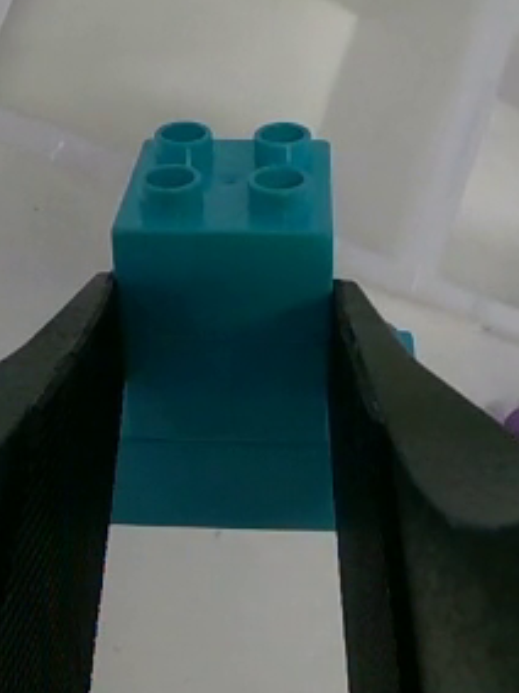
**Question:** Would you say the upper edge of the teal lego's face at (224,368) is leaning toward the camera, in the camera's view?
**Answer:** yes

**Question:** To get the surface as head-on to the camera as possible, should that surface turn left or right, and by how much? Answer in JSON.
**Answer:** {"turn": "right", "degrees": 5}

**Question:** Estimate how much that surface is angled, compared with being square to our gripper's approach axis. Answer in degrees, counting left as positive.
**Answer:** 1

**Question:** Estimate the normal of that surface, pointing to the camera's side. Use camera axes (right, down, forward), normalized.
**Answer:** [-0.04, 0.61, -0.80]

